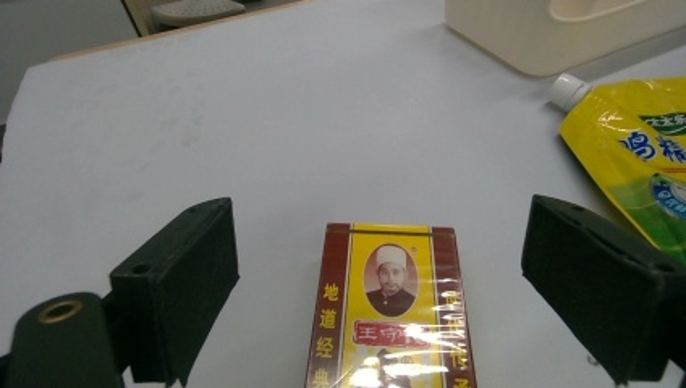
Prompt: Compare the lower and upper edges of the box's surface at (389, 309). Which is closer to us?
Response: Lower.

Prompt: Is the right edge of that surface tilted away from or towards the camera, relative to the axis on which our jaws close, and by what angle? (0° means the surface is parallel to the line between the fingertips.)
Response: 1 deg towards.

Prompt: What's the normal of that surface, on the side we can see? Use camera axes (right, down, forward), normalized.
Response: [-0.03, -0.66, -0.75]

